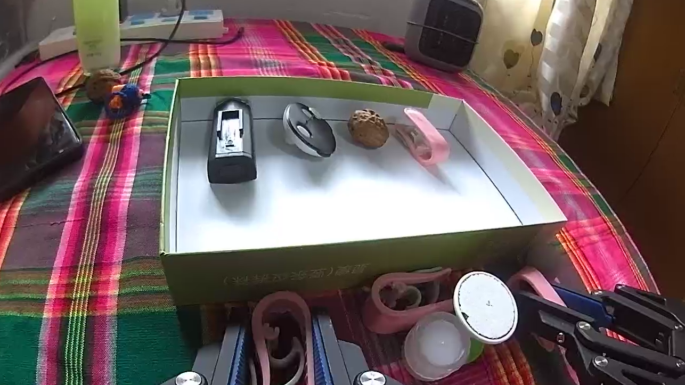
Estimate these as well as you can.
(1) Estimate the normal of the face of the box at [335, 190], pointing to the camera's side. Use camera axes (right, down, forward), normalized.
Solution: x=0.27, y=-0.71, z=-0.65
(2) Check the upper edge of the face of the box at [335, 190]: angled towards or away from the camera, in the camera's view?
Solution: away from the camera
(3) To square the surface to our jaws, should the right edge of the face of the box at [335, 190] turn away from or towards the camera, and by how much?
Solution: turn it 6 degrees towards the camera
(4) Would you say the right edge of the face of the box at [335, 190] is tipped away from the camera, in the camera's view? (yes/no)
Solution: yes
